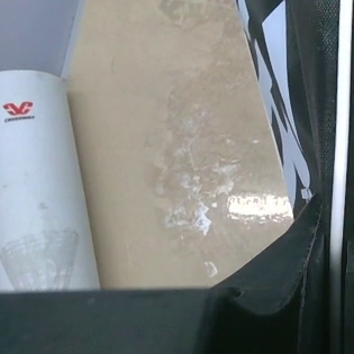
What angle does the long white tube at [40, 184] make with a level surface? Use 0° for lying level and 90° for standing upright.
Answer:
0 degrees
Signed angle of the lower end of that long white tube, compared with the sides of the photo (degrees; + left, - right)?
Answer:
-6
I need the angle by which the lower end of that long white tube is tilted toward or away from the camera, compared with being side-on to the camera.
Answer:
19 degrees toward the camera
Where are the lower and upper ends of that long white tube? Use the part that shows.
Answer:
[52, 300] and [29, 71]
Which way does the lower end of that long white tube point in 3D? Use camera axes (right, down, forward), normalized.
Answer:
(0.18, 0.94, -0.28)
